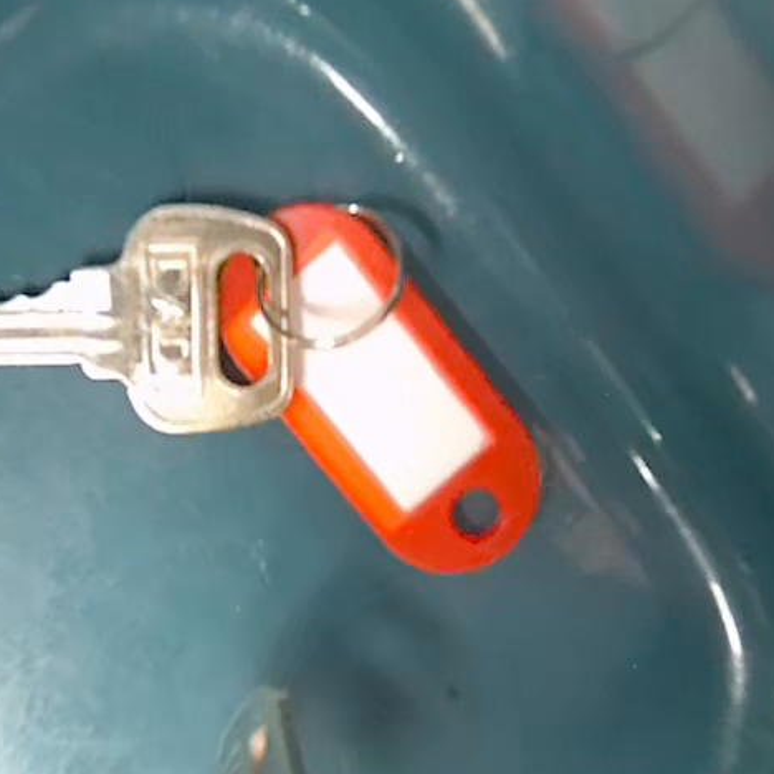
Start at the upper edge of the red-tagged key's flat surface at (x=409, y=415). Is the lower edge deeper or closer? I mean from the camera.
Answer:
deeper
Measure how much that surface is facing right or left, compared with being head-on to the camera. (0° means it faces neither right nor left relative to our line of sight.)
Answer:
right by 6 deg
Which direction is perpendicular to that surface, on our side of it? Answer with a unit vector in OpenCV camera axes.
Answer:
(0.09, 0.12, -0.99)
